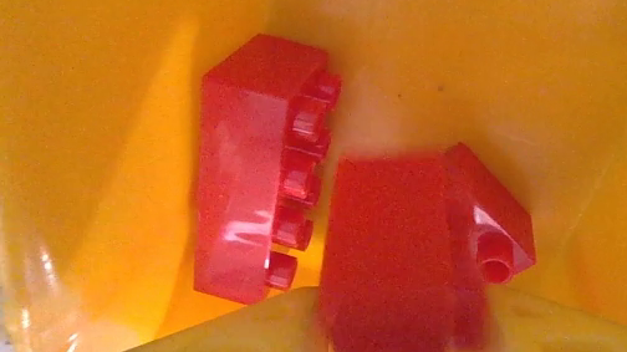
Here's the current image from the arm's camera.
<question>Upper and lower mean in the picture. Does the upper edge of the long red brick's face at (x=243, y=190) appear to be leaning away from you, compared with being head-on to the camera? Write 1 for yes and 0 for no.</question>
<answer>0</answer>
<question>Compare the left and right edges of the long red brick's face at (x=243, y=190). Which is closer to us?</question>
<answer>right</answer>
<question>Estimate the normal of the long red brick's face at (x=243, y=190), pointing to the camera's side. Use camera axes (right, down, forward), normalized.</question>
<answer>x=-0.30, y=0.52, z=-0.80</answer>
